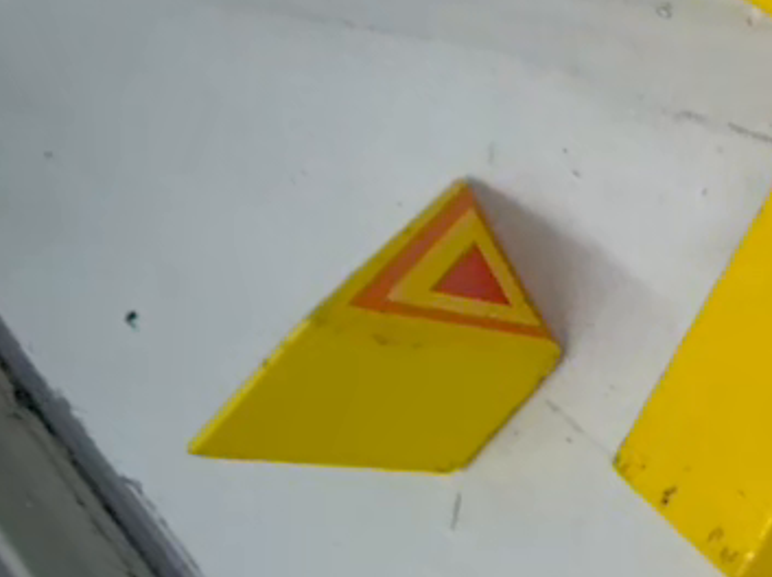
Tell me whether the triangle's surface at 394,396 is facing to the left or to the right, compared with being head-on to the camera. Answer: right
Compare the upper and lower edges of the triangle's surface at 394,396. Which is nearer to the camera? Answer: upper
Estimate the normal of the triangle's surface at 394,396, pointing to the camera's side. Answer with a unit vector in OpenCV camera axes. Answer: x=0.32, y=0.65, z=-0.69
